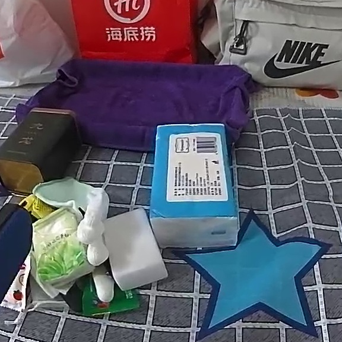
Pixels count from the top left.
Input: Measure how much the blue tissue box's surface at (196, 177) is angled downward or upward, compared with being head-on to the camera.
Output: Upward by 45°.
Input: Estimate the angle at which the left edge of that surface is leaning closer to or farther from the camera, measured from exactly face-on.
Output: 0°.
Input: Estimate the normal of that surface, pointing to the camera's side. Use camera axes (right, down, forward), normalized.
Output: x=-0.05, y=-0.72, z=-0.70
